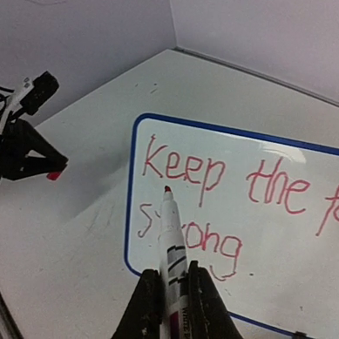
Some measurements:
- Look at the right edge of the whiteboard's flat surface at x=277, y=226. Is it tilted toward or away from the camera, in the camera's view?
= Toward.
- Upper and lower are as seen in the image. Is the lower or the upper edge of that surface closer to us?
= Upper.
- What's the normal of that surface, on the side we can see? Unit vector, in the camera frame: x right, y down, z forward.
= (-0.52, 0.19, -0.83)
